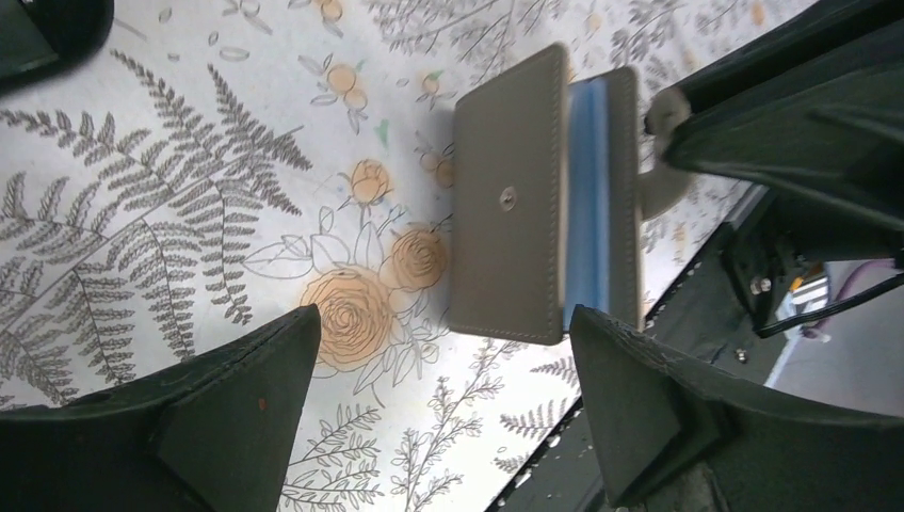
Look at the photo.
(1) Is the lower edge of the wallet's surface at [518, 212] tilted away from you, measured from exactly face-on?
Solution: no
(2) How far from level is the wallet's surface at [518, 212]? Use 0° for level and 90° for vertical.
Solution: 87 deg
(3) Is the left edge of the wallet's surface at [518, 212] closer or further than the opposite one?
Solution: further
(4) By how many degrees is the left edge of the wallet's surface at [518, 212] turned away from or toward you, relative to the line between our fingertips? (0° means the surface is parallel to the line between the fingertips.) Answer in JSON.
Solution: {"direction": "away", "degrees": 56}
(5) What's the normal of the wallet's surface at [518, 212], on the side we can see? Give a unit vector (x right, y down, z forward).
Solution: x=-0.83, y=-0.07, z=-0.55
